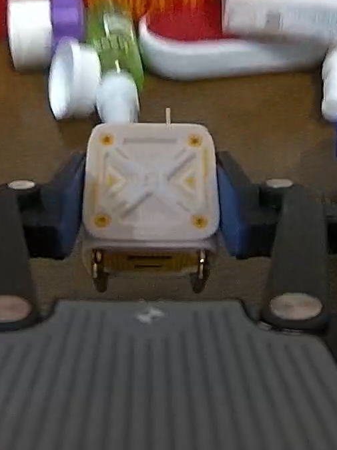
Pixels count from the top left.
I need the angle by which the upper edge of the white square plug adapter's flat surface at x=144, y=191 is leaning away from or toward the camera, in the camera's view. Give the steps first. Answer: Normal (right, down, forward): x=0.01, y=-0.39, z=-0.92
Result: 27 deg away
